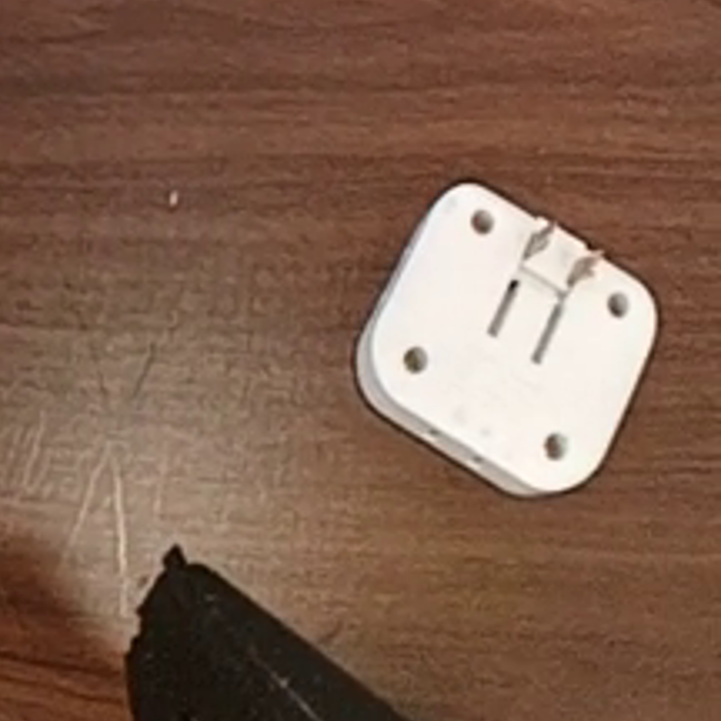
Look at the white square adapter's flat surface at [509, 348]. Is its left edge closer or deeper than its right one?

Closer

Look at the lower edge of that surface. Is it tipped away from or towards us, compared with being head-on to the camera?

Towards

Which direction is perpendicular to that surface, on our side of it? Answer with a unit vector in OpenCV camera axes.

x=0.23, y=-0.18, z=-0.96

